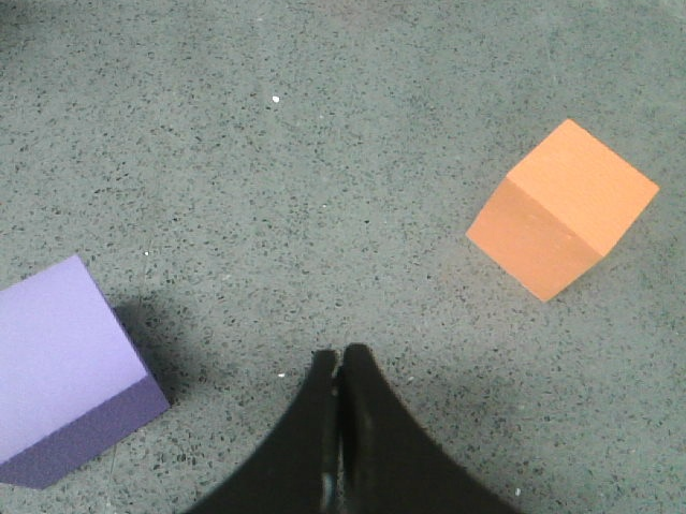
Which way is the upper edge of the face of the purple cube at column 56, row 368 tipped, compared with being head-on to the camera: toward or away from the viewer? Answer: Away from the viewer.
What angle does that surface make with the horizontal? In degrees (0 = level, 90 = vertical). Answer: 1°.
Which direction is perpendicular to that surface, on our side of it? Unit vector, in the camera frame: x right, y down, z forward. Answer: x=0.15, y=-0.42, z=-0.90
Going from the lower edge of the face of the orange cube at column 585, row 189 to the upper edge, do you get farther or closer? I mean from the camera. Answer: Farther.
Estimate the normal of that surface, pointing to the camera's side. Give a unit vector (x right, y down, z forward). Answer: x=0.14, y=-0.44, z=-0.89
